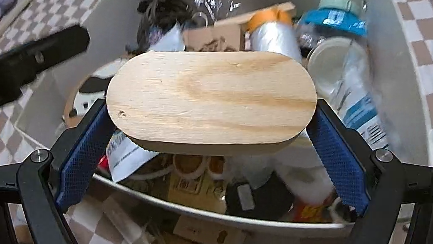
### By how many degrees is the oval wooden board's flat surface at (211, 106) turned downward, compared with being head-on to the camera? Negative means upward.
-23

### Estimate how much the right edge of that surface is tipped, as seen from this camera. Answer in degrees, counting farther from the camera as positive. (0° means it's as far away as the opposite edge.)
-2

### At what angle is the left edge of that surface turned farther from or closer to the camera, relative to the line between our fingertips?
2 degrees farther

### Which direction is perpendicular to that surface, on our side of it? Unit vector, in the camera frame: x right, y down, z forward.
(-0.02, -0.34, -0.94)

